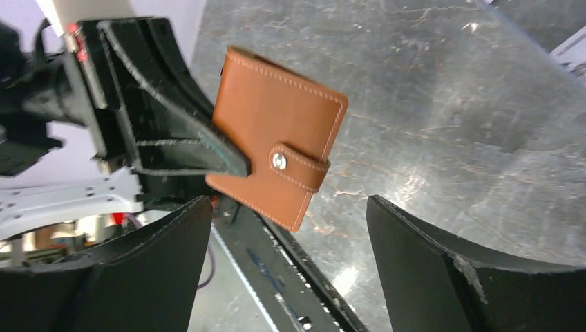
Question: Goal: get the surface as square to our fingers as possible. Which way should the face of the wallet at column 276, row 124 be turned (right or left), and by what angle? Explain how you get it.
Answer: Normal (right, down, forward): [-0.38, 0.42, -0.82]
Fingers: [0.00, -0.77, 0.64]
Result: turn it 25 degrees right

